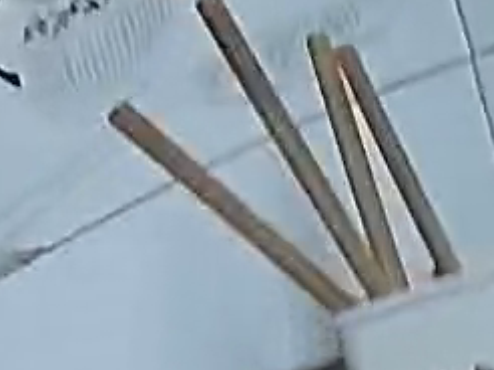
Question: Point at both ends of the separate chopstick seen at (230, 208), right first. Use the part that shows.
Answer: (348, 311) and (112, 108)

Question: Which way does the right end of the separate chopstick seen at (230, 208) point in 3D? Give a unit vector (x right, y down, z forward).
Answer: x=0.74, y=0.67, z=0.09

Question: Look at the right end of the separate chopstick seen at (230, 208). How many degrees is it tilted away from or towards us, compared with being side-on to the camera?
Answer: away from us by 5°

